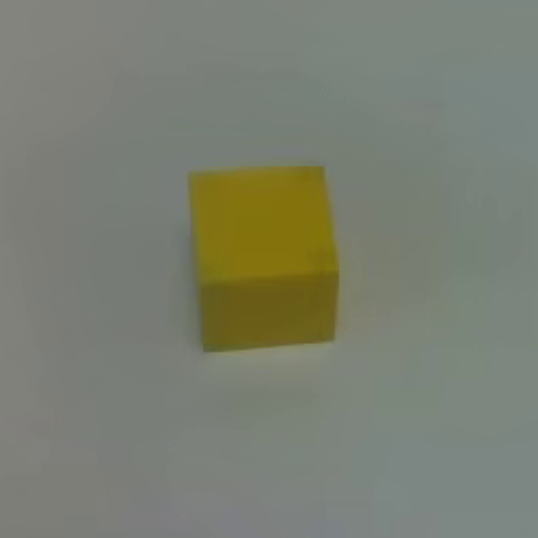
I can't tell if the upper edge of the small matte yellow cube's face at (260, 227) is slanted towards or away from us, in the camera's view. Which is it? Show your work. Normal (right, down, forward): (-0.01, -0.58, -0.82)
Result: Away from us.
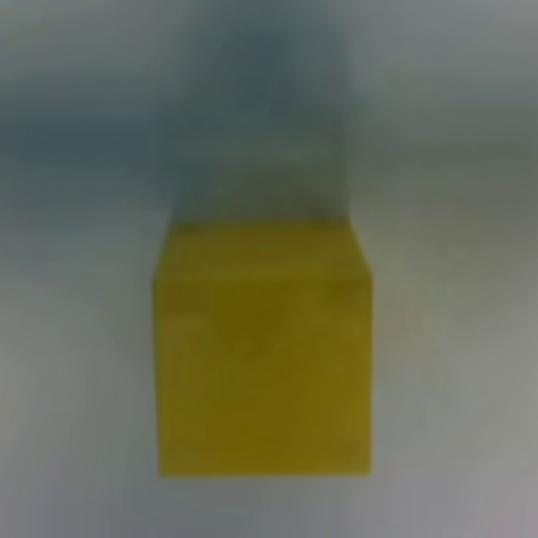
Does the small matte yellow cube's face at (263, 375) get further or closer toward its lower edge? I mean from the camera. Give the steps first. Normal (right, down, forward): (-0.02, 0.27, -0.96)
Result: Further.
